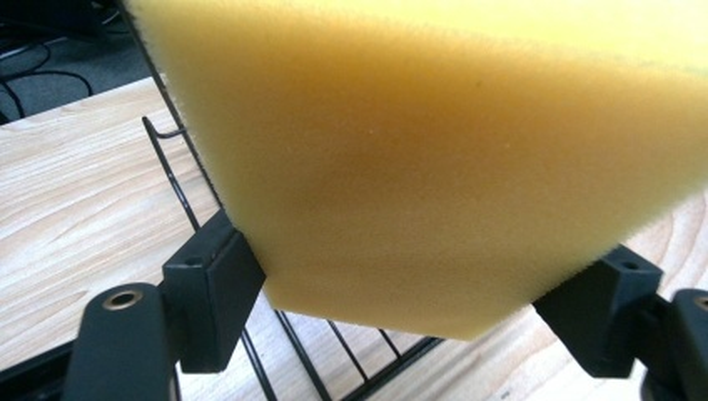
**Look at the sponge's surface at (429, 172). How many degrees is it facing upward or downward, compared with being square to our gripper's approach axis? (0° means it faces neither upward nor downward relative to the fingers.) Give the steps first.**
Normal (right, down, forward): x=-0.16, y=0.81, z=-0.56
Fingers: x=0.00, y=-0.30, z=0.95
Result: down by 38 degrees

